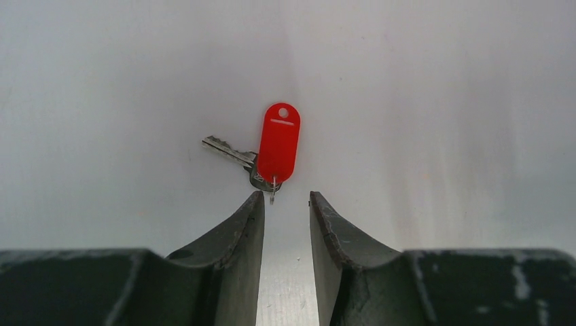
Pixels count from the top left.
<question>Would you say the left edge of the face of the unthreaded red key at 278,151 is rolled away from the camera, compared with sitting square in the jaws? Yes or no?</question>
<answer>No</answer>
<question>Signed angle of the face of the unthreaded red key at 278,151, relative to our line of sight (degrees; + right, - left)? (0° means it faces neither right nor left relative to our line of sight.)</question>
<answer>8</answer>
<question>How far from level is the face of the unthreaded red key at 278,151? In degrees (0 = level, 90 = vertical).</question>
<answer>1 degree</answer>
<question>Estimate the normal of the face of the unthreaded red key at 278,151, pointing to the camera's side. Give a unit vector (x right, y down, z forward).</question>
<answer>(0.17, -0.07, -0.98)</answer>
